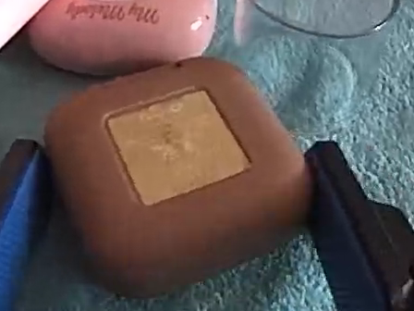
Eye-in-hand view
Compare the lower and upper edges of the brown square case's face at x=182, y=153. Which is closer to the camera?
lower

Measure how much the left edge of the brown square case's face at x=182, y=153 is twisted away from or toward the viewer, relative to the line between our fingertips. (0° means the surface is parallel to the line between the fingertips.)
1 degree away

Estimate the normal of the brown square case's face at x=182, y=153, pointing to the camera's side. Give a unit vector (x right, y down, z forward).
(0.04, -0.55, -0.84)

